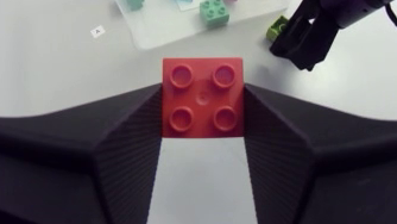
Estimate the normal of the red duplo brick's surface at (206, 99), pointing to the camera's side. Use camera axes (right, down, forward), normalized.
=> (0.02, 0.09, -1.00)
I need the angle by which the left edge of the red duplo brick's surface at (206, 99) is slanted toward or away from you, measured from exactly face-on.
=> 3 degrees toward me
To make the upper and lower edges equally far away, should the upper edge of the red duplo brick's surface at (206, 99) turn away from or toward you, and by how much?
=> Turn it 2 degrees away from me
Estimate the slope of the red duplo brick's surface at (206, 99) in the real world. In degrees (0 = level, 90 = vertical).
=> 22 degrees
